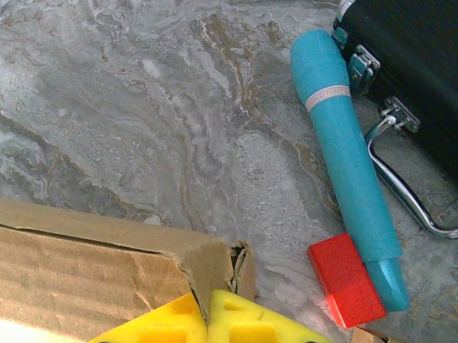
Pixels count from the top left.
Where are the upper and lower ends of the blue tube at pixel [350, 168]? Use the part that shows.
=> [305, 33] and [396, 310]
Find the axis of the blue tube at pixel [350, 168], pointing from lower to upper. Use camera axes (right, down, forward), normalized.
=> [-0.20, -0.93, 0.32]
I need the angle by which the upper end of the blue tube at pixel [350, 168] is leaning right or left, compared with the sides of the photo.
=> 18° left
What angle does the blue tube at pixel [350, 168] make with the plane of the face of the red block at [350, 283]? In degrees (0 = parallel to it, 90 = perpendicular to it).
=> 4°
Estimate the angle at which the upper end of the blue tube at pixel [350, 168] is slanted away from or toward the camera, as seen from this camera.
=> 16° away from the camera
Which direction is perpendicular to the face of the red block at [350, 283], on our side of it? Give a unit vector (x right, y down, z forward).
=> [-0.15, -0.36, -0.92]
